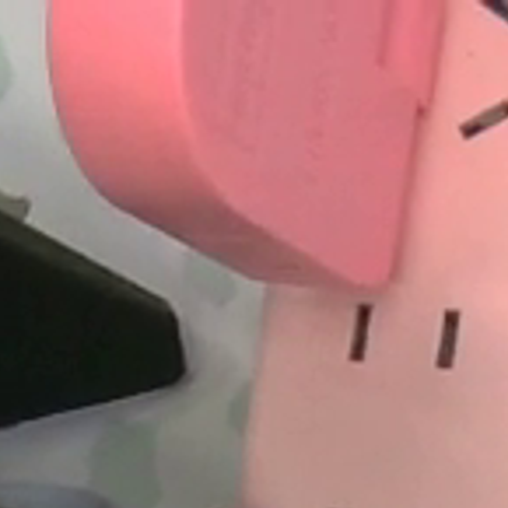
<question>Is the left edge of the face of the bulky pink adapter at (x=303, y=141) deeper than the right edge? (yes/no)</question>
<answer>no</answer>
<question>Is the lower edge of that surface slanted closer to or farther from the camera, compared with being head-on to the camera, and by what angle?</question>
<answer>0 degrees</answer>
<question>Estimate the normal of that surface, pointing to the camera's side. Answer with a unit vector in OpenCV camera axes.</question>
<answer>[0.85, 0.03, -0.53]</answer>
